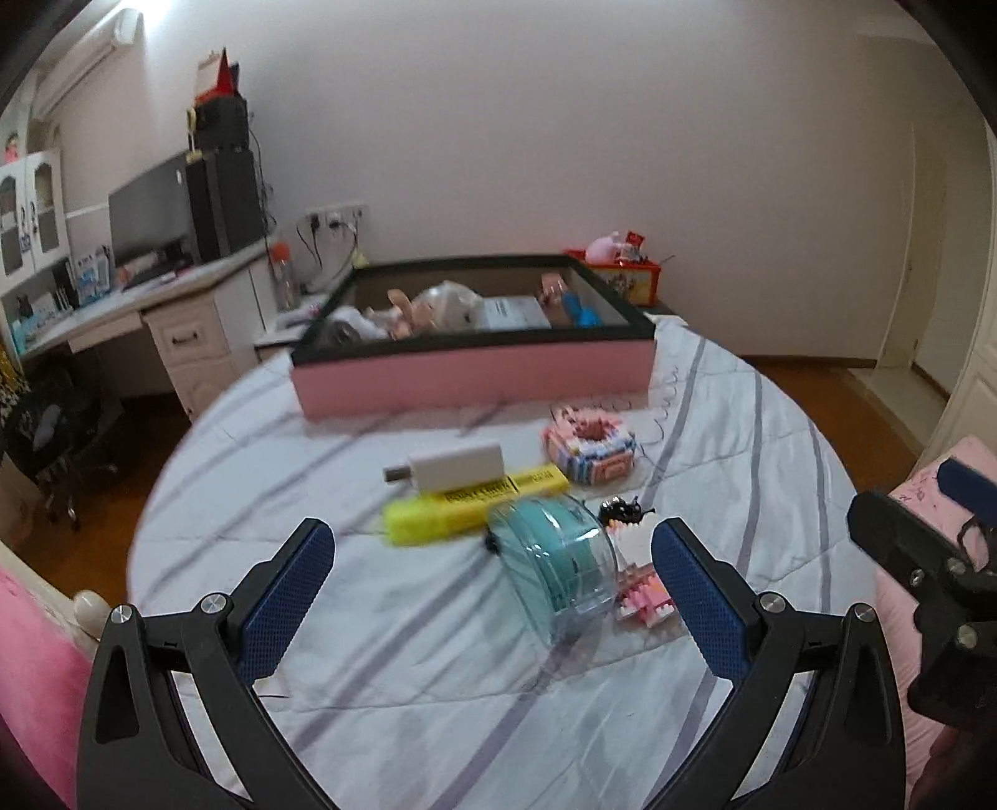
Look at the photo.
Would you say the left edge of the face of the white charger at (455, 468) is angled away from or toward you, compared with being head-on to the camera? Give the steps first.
Normal (right, down, forward): (0.30, 0.05, -0.95)
Result: Toward me.
